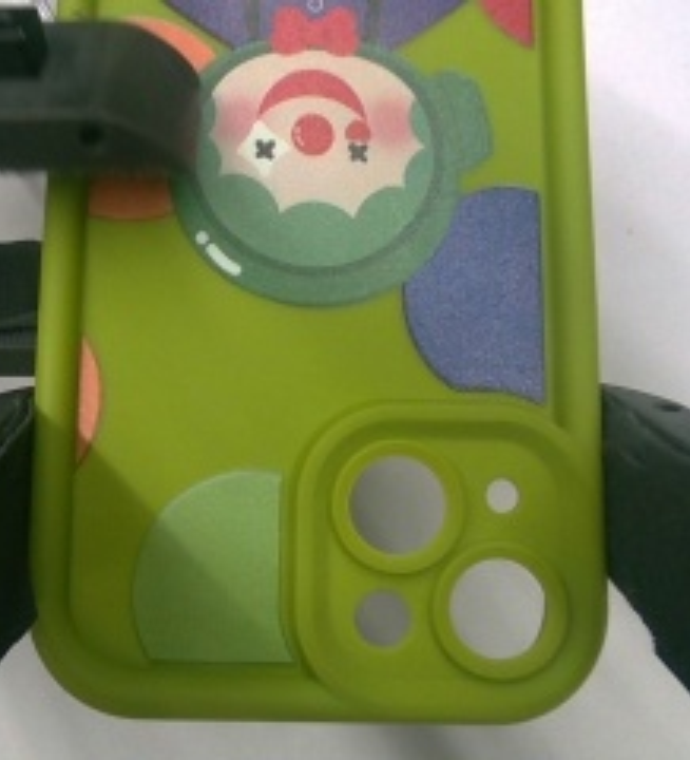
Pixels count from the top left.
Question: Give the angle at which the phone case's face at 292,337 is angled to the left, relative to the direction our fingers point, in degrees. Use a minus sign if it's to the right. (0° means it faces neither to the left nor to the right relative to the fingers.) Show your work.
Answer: Normal (right, down, forward): x=0.09, y=-0.08, z=-0.99
Fingers: x=-0.13, y=-0.31, z=0.94
Result: 3

